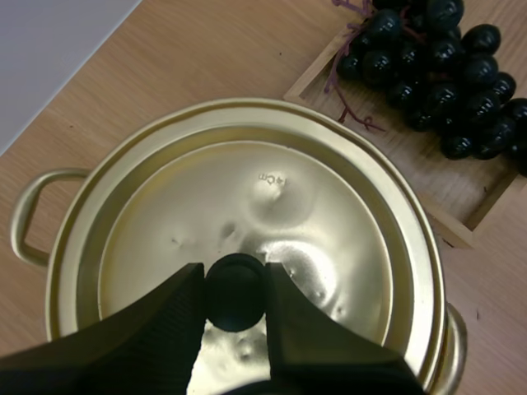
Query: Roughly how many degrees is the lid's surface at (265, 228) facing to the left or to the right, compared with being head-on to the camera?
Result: left by 3°
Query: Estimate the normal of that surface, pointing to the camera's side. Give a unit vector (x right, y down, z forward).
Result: [-0.06, -0.07, -1.00]
